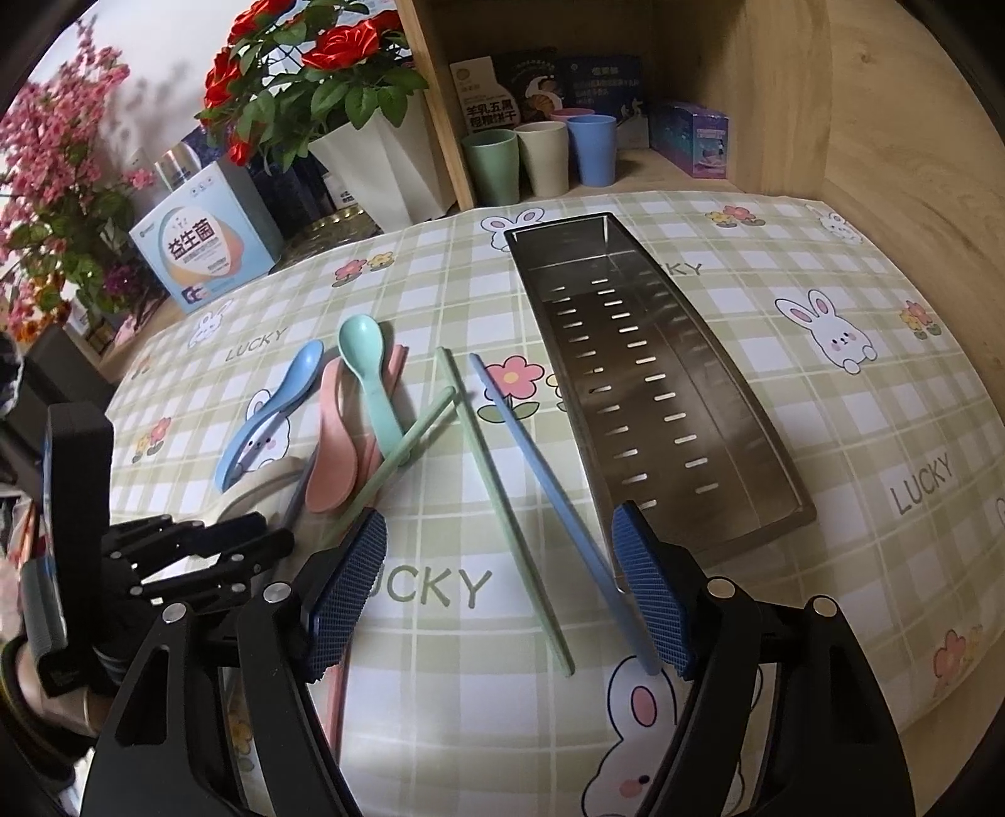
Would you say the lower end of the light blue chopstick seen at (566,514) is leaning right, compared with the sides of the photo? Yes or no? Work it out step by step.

Ends: lower (658,673); upper (471,353)
Result: Yes

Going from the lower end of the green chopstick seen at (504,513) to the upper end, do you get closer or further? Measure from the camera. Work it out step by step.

Ends: upper (441,347); lower (570,675)
Axis, lower to upper (right, down, forward): (-0.33, -0.72, 0.61)
Result: Further

